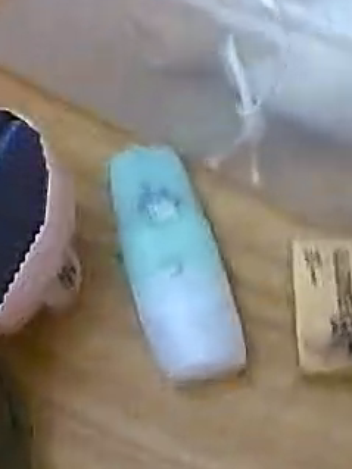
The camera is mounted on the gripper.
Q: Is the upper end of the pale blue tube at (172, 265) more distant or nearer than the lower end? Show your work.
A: Ends: upper (140, 144); lower (207, 384)
Axis, lower to upper (right, down, forward): [-0.21, -0.81, 0.54]
Result: More distant.
